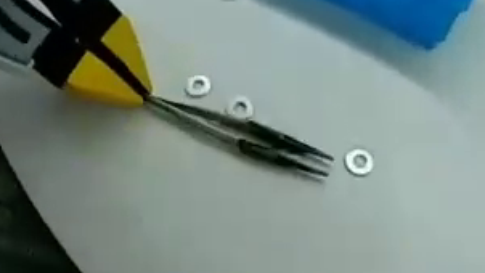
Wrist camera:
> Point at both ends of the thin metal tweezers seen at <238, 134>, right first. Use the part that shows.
<330, 167> and <147, 99>
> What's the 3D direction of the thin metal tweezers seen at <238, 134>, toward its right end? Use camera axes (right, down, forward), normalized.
(0.90, 0.34, -0.27)
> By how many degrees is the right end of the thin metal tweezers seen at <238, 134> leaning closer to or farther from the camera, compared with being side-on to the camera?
18° closer
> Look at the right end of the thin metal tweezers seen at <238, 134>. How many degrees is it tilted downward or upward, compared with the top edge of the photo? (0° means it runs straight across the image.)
21° down
